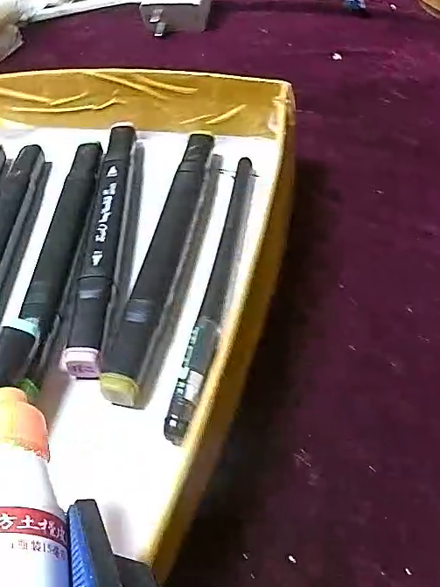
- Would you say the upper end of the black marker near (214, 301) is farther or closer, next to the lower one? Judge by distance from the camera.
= Farther.
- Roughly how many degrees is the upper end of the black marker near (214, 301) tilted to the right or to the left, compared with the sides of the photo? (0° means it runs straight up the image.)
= 15 deg to the right.
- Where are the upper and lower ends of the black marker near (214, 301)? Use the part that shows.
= (248, 158) and (171, 442)
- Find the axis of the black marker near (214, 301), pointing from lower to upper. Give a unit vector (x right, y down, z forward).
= [0.21, -0.73, 0.65]
